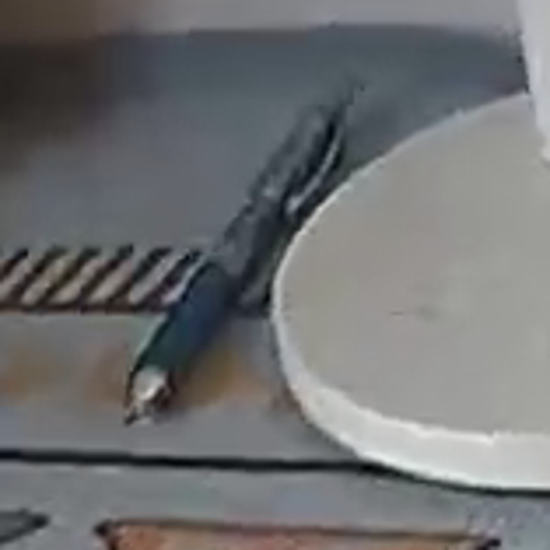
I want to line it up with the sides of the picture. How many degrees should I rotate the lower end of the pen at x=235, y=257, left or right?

turn it right by 35°

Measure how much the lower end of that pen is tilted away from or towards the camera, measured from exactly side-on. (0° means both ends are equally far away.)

towards by 51°

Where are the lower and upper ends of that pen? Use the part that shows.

x=125, y=417 and x=348, y=98

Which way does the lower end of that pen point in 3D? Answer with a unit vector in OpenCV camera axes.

[-0.36, 0.53, -0.77]

